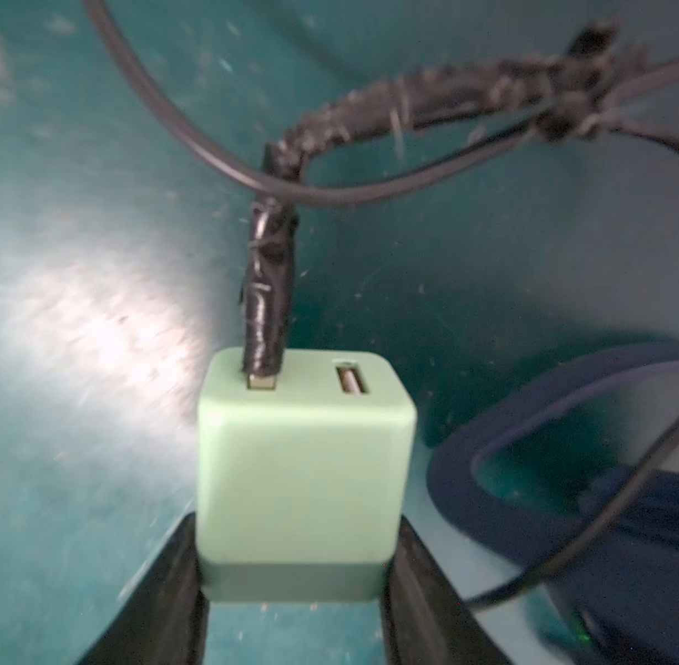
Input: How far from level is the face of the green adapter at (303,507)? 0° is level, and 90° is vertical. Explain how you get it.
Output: Normal (right, down, forward): x=0.18, y=0.24, z=-0.96
Up: x=0.20, y=0.34, z=-0.92
Result: 6 deg.
